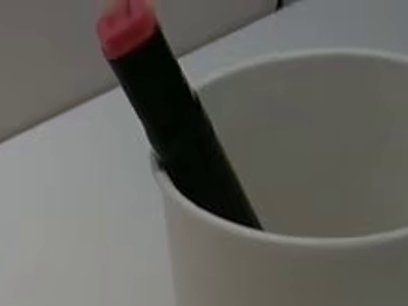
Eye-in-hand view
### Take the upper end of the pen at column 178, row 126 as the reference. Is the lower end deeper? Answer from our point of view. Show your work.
Ends: lower column 243, row 237; upper column 108, row 8
Axis, upper to lower (right, down, forward): x=0.43, y=0.68, z=0.59
Result: Yes.

